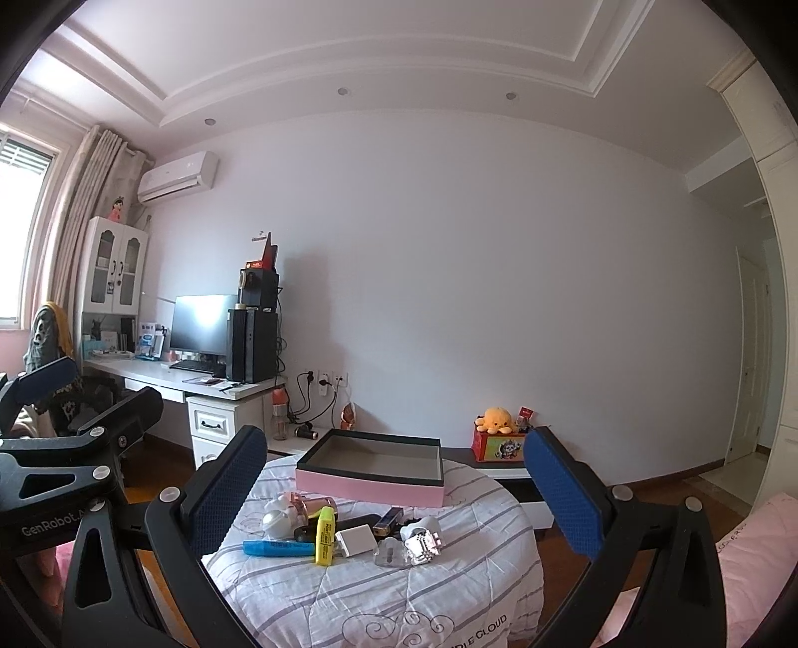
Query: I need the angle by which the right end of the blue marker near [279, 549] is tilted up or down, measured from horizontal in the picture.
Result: Down by 2°.
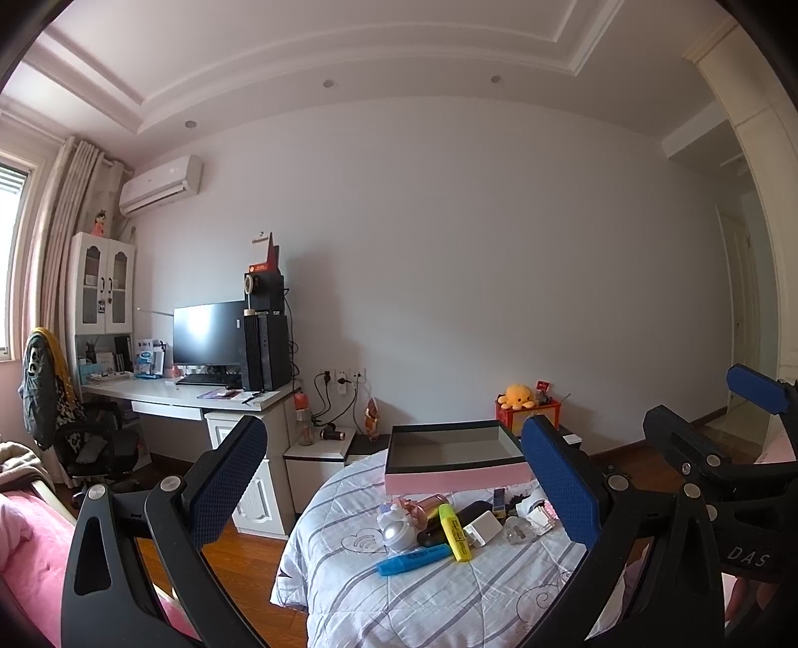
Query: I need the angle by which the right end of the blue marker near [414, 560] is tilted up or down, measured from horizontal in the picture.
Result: Up by 17°.
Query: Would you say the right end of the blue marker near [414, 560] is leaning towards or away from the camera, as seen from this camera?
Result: Away from the camera.
